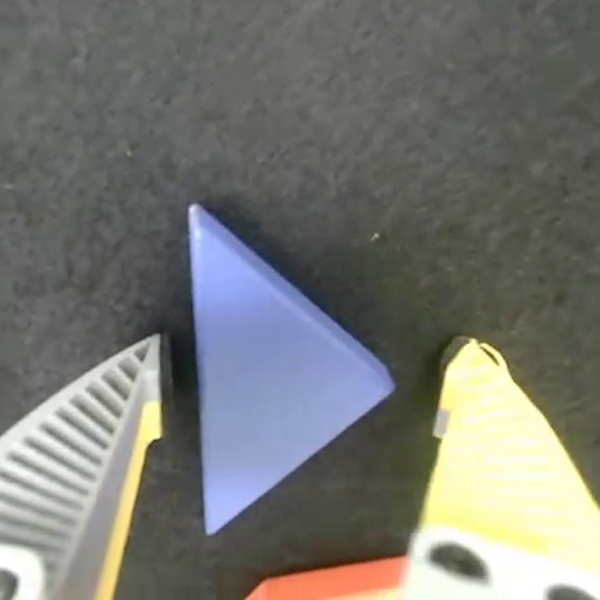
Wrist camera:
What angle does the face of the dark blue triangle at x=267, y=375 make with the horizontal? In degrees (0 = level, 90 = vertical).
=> 1 deg
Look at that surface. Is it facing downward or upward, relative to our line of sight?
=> down
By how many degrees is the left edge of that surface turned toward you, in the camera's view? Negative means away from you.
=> 8
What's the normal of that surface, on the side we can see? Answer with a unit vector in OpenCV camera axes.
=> x=0.16, y=0.49, z=-0.86
